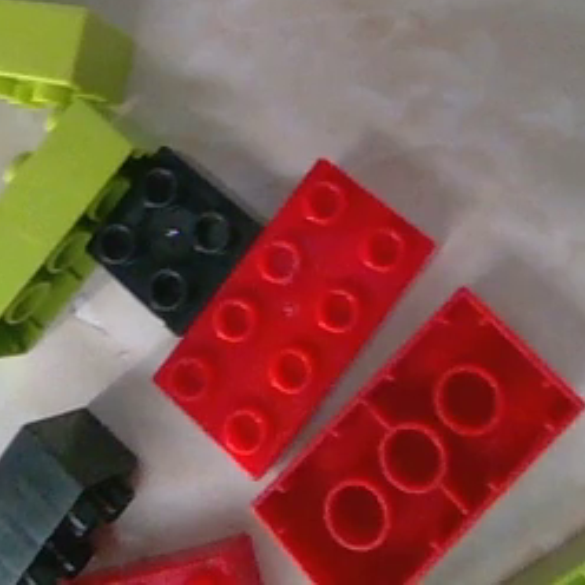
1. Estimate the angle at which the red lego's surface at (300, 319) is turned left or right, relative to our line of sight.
10° left.
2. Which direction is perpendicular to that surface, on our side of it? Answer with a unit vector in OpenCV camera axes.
(-0.18, -0.02, -0.98)
